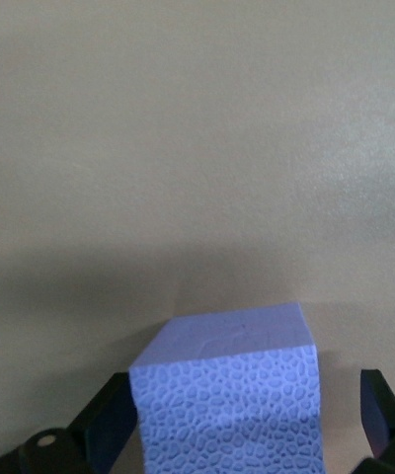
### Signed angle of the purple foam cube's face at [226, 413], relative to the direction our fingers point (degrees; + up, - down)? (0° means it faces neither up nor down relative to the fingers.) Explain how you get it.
Normal (right, down, forward): [-0.17, 0.00, -0.99]
Fingers: [0.19, -0.11, 0.98]
Result: 6

